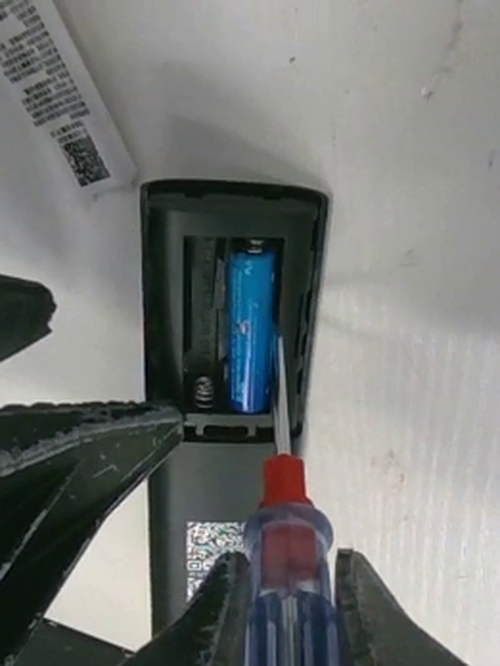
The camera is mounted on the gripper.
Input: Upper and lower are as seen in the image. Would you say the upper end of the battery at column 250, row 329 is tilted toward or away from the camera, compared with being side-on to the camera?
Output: Toward the camera
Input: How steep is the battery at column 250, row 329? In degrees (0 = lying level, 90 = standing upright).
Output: 5 deg
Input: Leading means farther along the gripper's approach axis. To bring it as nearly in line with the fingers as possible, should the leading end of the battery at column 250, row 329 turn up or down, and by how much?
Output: Turn it down by 73 deg
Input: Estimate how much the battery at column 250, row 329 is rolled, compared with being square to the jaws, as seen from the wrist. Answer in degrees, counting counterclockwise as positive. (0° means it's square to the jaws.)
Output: -3
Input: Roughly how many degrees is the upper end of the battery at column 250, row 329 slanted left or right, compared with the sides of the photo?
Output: Right by 1 deg
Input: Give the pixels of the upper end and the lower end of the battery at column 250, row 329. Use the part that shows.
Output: column 252, row 243 and column 249, row 412
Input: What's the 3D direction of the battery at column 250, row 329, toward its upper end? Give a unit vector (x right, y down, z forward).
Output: [0.02, -0.91, -0.41]
